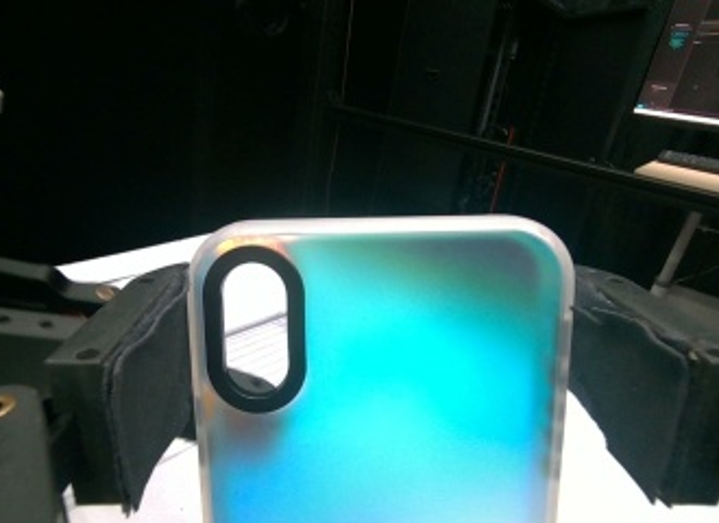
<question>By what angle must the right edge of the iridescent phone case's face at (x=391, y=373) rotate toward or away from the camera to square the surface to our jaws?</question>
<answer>0 deg.</answer>
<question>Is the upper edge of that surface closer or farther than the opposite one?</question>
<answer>Closer.</answer>
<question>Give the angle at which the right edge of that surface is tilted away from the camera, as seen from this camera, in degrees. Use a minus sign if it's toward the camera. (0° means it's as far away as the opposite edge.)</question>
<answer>7</answer>
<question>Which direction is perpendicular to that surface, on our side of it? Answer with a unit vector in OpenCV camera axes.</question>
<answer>[0.06, 0.13, -0.99]</answer>
